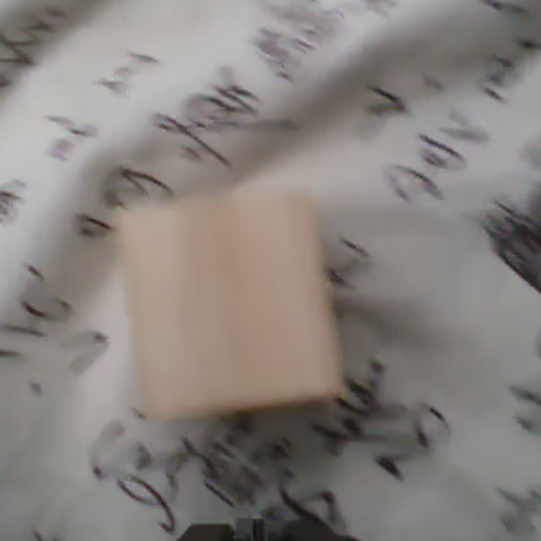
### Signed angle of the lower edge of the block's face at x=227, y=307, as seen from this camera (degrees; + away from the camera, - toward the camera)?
-3

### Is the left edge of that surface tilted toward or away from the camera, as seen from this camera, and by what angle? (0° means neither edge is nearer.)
Away by 3 deg

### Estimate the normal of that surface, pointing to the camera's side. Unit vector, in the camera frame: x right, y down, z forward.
(0.00, -0.09, -1.00)

